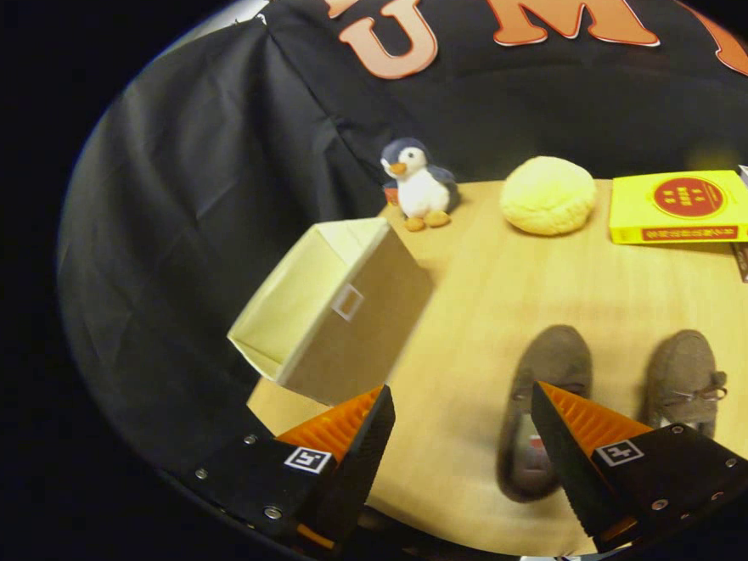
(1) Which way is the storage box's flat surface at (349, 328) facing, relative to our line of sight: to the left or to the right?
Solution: Right.
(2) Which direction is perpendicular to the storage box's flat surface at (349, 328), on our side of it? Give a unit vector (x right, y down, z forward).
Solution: x=0.72, y=0.12, z=-0.68
